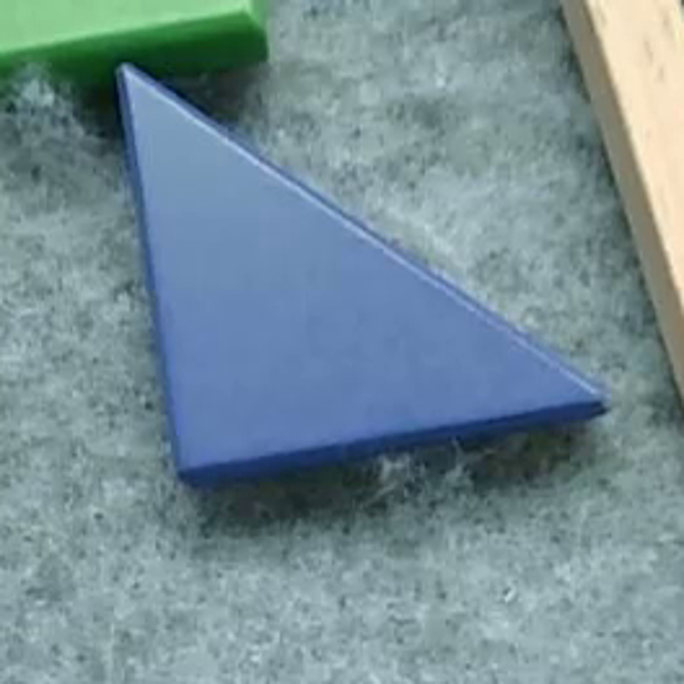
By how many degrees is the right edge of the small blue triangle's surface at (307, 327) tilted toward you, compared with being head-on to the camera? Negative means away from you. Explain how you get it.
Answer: Normal (right, down, forward): x=-0.02, y=-0.29, z=-0.96
Result: 3
